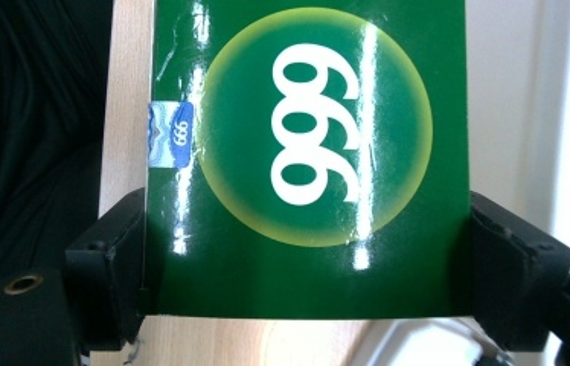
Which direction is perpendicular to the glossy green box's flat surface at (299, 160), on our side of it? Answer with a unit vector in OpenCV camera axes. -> [0.05, -0.06, -1.00]
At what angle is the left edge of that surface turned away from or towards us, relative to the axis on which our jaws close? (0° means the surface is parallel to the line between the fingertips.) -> 0°.
